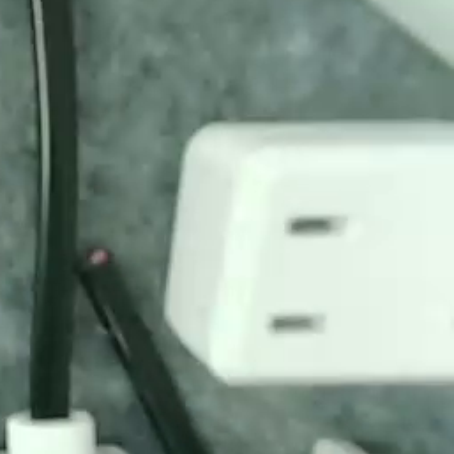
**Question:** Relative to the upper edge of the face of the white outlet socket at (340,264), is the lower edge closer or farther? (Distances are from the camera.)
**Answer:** farther

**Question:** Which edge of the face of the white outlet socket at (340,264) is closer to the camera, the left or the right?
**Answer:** the left edge

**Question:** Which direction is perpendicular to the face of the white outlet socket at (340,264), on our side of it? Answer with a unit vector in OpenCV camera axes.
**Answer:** (0.35, 0.26, -0.90)

